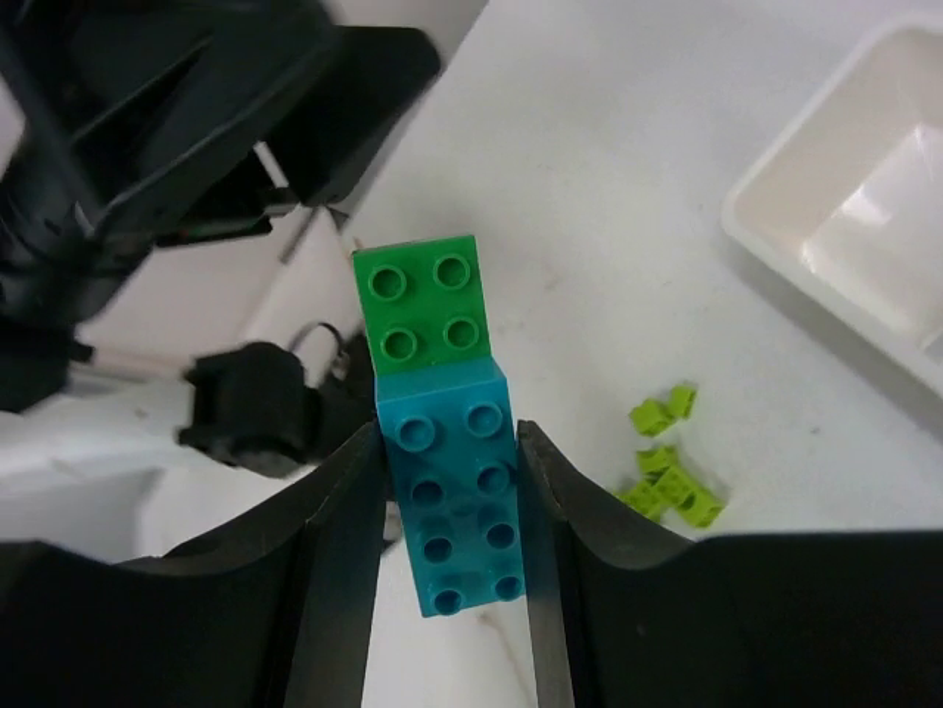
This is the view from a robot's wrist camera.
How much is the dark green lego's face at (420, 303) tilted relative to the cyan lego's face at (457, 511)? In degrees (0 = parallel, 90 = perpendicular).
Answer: 7 degrees
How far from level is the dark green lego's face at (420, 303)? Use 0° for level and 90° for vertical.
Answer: 59 degrees
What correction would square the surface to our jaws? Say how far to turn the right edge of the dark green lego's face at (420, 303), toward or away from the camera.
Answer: turn it 8 degrees toward the camera
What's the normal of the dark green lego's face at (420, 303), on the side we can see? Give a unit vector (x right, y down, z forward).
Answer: x=0.12, y=0.18, z=-0.98
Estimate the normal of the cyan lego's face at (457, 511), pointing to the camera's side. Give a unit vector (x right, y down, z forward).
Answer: x=0.15, y=0.30, z=-0.94
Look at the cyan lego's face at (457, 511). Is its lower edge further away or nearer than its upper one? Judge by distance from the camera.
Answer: further away
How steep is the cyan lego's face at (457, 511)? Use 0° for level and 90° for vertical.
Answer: 63 degrees
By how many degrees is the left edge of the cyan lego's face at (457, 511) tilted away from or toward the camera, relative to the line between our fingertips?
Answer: 9 degrees toward the camera
